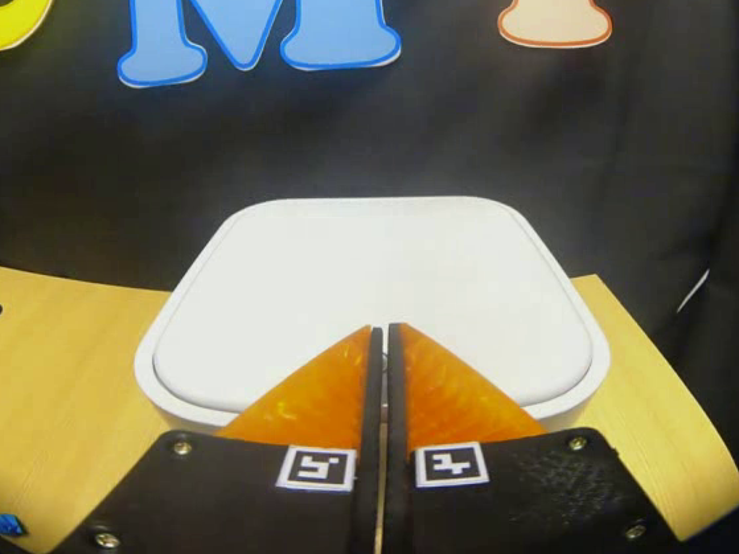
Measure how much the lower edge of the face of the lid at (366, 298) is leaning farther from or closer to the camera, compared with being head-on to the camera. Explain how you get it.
Normal (right, down, forward): x=-0.02, y=-0.79, z=-0.61
Result: 49 degrees closer
